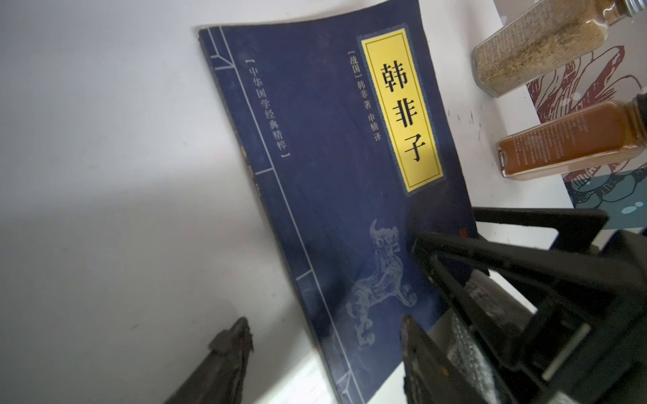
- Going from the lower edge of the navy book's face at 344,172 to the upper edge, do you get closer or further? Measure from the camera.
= further
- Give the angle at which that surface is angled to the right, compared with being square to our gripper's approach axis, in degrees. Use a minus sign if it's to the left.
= 27
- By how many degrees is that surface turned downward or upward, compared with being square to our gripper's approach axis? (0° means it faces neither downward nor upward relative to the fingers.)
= up by 32 degrees
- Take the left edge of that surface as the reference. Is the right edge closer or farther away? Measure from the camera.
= farther away
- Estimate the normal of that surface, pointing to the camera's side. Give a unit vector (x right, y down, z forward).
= [0.40, -0.08, -0.91]
